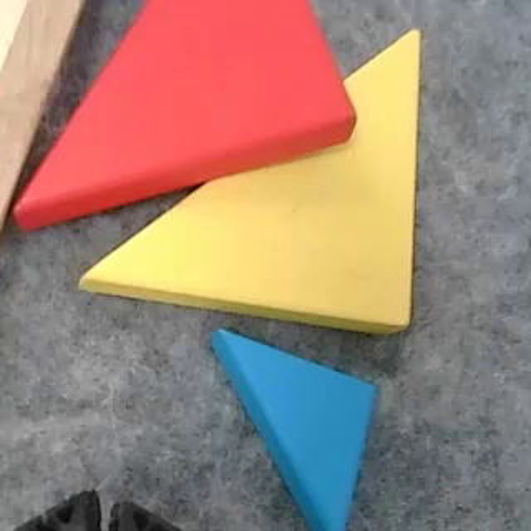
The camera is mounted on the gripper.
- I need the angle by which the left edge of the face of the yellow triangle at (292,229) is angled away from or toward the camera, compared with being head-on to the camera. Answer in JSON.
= {"direction": "toward", "degrees": 23}
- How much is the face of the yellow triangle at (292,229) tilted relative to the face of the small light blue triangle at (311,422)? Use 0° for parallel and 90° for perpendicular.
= 4 degrees
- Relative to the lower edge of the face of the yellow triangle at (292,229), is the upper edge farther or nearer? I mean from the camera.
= farther
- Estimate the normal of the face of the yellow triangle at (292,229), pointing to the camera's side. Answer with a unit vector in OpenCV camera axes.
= [0.33, -0.31, -0.89]
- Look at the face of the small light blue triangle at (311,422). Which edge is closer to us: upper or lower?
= lower
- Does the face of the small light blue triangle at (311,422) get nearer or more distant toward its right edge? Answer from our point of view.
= more distant
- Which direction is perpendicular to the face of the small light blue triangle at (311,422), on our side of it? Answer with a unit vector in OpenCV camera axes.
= [0.34, -0.37, -0.86]
